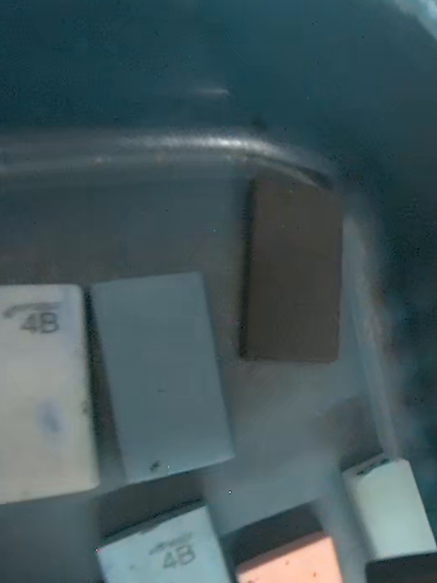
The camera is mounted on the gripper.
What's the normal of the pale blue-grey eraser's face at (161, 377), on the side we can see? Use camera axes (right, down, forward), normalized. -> x=0.06, y=-0.13, z=-0.99
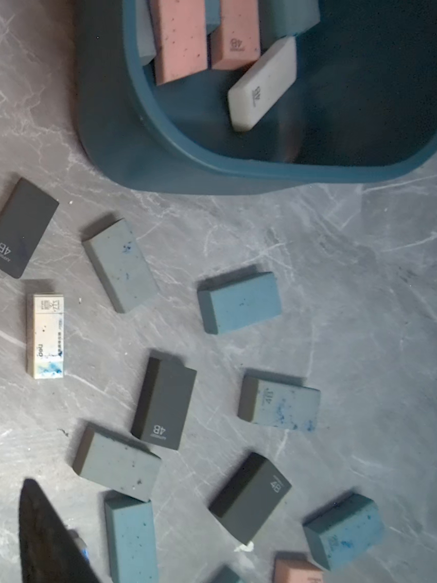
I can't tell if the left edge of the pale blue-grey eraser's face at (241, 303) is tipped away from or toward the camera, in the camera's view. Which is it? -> toward the camera
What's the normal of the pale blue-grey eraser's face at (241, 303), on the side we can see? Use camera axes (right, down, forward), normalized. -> x=0.70, y=-0.01, z=-0.71
